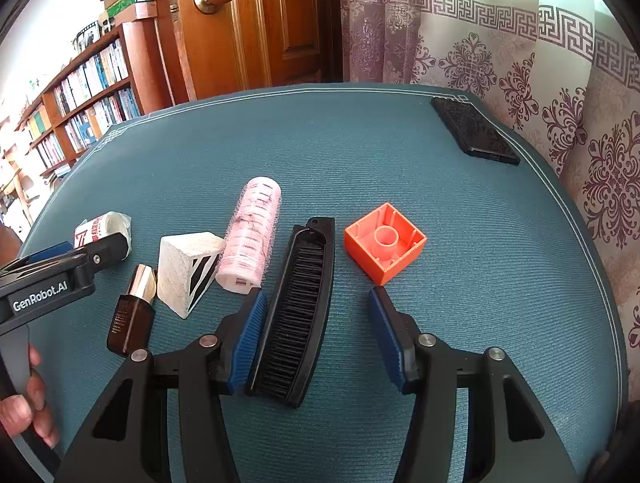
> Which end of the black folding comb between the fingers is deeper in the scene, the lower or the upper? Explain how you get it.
Ends: lower (276, 404); upper (318, 214)
Axis, upper to lower (right, down, forward): [-0.16, 0.81, -0.57]
Result: upper
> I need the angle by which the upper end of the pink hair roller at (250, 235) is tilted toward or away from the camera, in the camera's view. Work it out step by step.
Ends: upper (265, 176); lower (238, 294)
Axis, lower to upper (right, down, forward): [0.04, -0.84, 0.54]
Result: 34 degrees away
